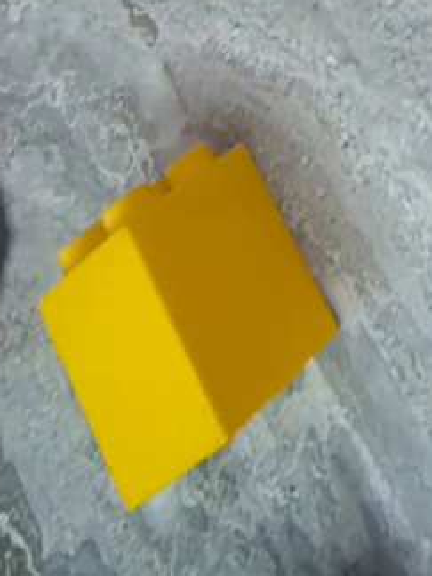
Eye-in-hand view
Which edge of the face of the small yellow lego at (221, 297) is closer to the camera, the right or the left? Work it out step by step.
Normal (right, down, forward): [0.51, -0.32, -0.80]
Result: Left
